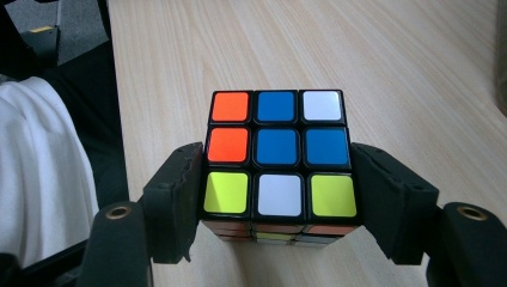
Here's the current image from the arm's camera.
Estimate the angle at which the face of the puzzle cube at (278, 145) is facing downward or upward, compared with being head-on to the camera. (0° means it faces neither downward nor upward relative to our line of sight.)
25° up
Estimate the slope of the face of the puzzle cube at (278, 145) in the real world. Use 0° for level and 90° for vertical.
2°
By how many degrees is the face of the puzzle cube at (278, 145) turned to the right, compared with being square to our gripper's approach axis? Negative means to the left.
-7
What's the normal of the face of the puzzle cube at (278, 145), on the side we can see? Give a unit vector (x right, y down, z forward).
(-0.07, -0.43, -0.90)
